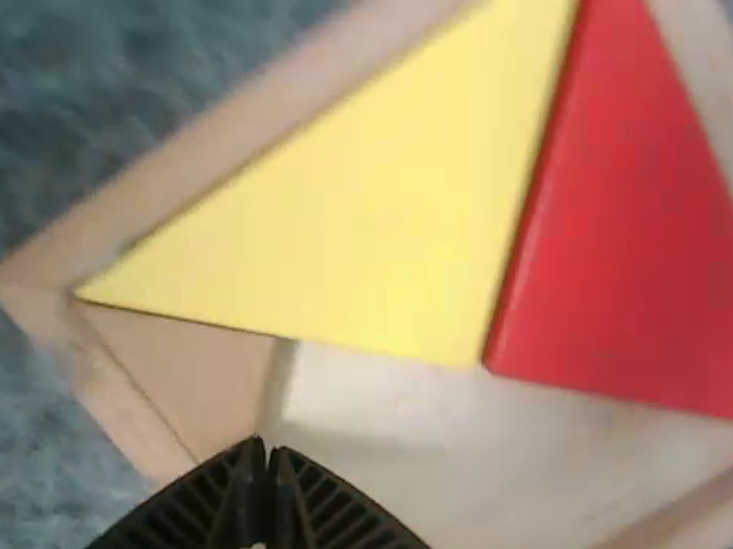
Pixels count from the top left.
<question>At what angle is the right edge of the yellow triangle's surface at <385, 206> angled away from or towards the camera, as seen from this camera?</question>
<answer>11° away.</answer>
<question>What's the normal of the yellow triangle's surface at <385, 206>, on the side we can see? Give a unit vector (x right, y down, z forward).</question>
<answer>(0.16, 0.14, -0.98)</answer>
